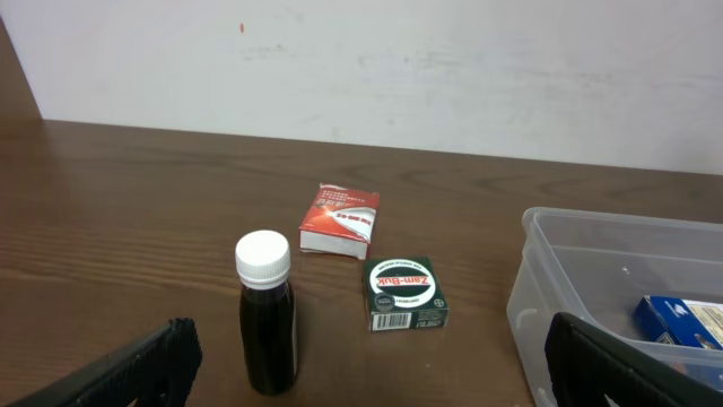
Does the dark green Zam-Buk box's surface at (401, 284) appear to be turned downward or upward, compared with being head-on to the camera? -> Upward
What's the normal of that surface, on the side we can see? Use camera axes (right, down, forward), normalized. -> x=0.05, y=-0.82, z=-0.57
